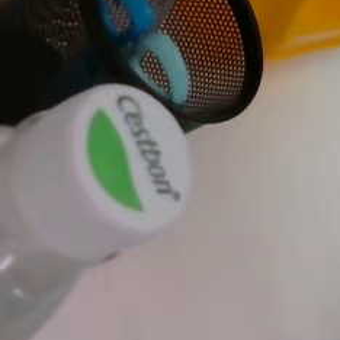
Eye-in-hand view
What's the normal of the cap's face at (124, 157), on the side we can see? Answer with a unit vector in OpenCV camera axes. [0.64, -0.30, -0.70]
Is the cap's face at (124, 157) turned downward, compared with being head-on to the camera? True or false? false
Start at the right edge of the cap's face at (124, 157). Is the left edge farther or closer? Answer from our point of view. closer
